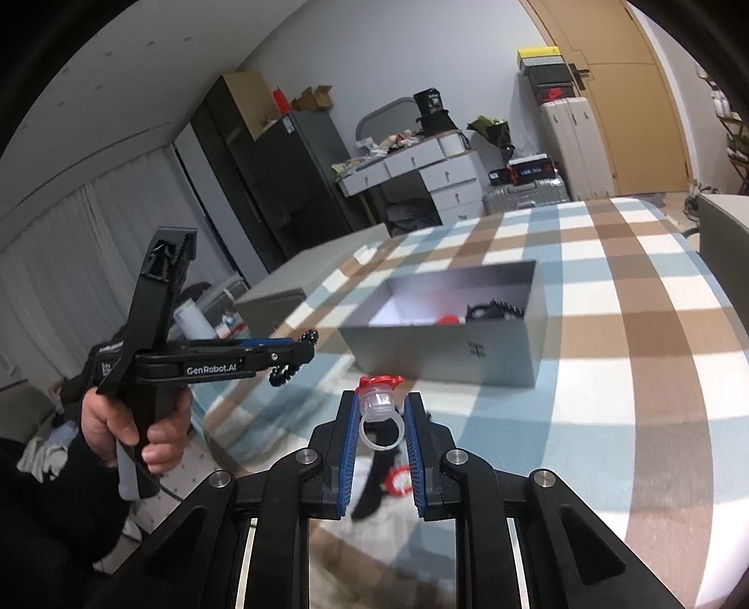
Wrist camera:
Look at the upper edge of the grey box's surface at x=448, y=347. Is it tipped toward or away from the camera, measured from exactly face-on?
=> Toward
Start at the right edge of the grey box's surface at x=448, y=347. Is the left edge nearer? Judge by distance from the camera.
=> No
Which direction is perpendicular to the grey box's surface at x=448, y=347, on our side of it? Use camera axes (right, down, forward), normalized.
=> x=-0.53, y=0.55, z=-0.65
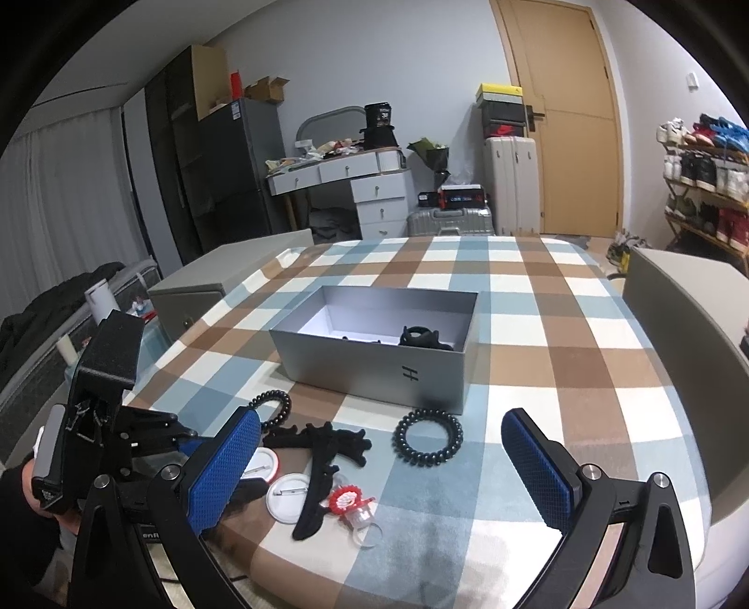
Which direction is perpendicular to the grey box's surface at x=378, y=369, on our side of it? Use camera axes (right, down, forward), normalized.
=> x=-0.38, y=0.46, z=-0.80
